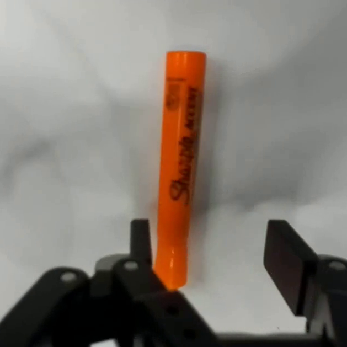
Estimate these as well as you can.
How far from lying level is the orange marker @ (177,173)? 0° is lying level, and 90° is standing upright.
1 degree
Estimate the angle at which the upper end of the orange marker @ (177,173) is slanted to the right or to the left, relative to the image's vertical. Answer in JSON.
{"direction": "right", "degrees": 4}
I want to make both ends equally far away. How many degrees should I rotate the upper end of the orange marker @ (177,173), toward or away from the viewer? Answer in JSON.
{"turn": "away", "degrees": 12}
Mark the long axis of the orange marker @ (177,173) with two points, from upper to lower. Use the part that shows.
(186,51) and (169,290)
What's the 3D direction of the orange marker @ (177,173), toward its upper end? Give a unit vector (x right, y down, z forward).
(0.06, -0.98, -0.19)
